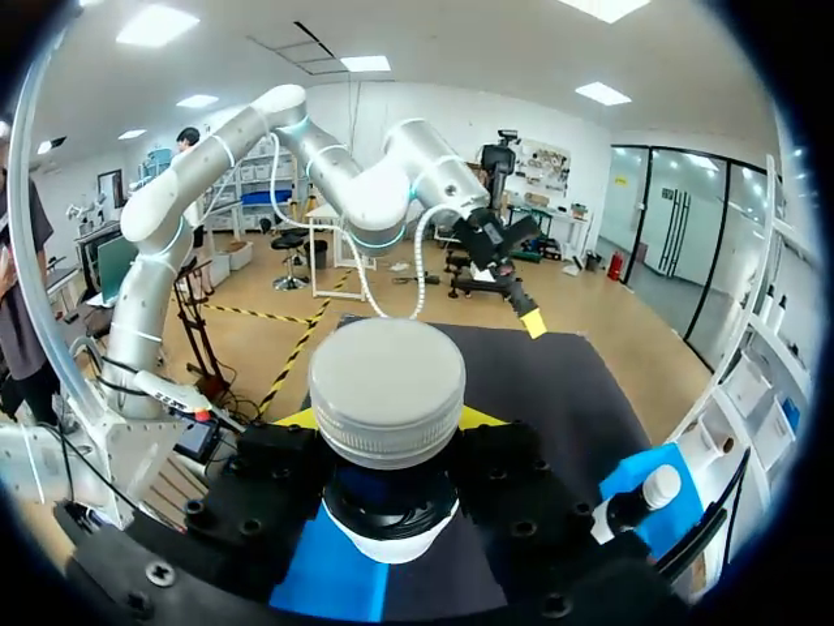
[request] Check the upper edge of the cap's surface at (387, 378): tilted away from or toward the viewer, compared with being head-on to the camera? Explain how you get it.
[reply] Normal (right, down, forward): (0.04, -0.73, -0.68)
Result: Away
